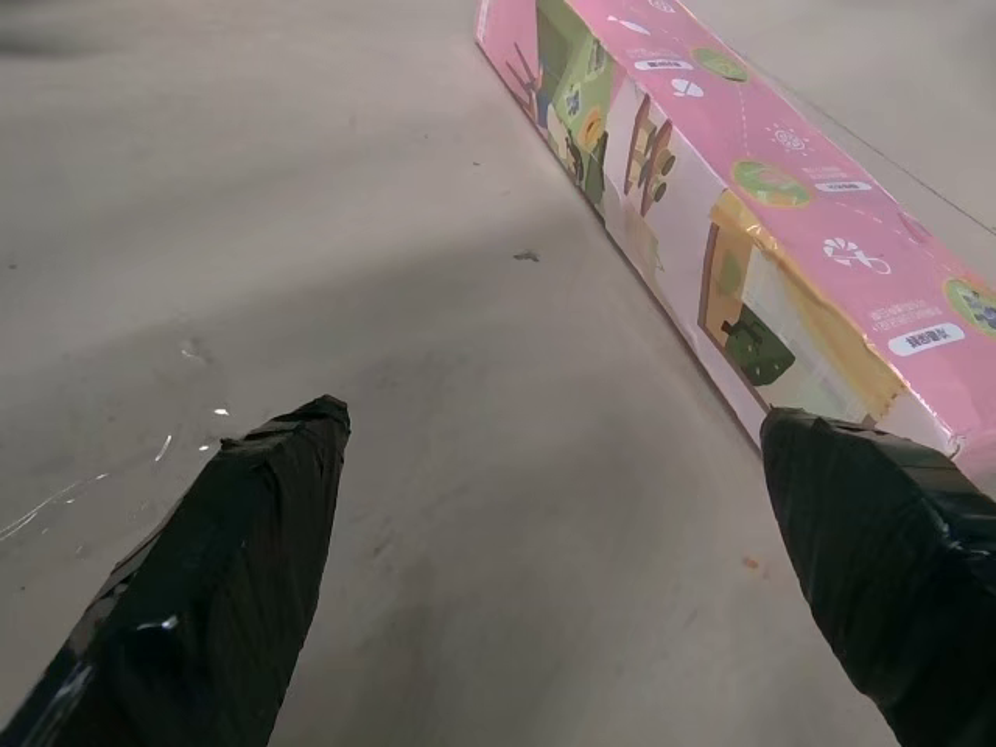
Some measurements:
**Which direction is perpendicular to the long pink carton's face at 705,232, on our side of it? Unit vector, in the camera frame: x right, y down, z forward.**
x=-0.92, y=0.18, z=-0.36

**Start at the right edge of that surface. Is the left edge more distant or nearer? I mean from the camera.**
more distant

